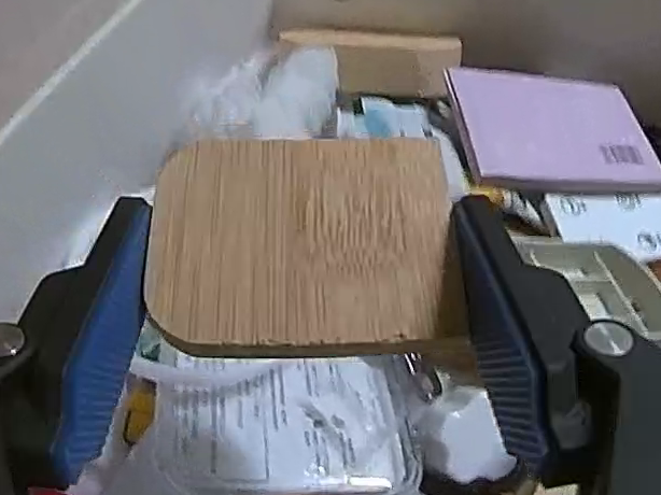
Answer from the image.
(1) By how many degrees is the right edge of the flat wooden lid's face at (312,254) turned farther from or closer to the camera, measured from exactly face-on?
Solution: farther by 1°
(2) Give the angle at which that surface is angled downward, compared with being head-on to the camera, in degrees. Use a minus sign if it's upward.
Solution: -24
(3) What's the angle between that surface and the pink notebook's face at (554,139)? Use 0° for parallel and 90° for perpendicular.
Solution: 13°
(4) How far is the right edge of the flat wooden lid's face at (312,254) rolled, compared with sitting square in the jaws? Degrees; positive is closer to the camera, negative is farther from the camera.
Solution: 1
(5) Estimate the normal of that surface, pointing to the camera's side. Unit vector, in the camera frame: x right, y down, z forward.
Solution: x=0.04, y=-0.42, z=-0.91
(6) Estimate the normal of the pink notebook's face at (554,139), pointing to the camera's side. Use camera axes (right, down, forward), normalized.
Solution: x=0.21, y=-0.55, z=-0.81
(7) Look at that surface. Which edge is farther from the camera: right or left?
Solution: right
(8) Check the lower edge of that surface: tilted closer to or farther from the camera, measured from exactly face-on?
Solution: closer
